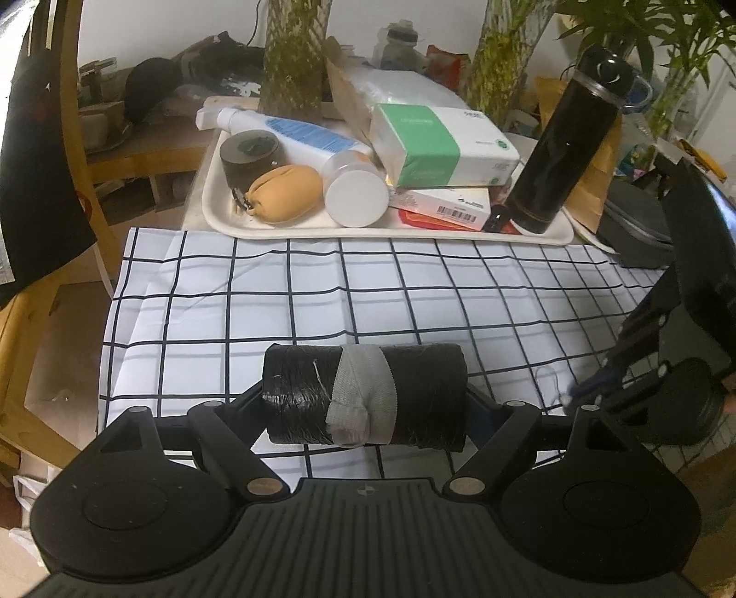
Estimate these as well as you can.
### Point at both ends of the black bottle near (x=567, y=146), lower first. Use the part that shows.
(x=512, y=241) and (x=614, y=50)

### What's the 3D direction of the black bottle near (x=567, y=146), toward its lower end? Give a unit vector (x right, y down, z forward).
(-0.19, 0.61, 0.77)

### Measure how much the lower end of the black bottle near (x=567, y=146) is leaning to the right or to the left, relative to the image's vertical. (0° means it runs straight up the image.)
to the left by 28°

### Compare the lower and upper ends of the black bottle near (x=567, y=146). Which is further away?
the lower end

